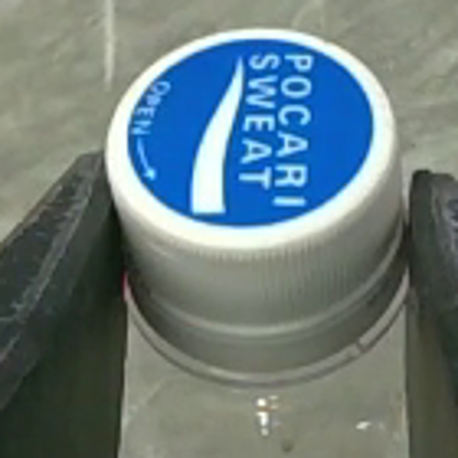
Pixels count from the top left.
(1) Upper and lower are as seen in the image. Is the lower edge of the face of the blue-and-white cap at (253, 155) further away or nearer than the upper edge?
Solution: nearer
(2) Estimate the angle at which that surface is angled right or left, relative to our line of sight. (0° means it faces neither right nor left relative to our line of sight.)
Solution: left by 11 degrees
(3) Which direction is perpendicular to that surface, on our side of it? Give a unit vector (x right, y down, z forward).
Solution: [-0.16, -0.59, -0.79]
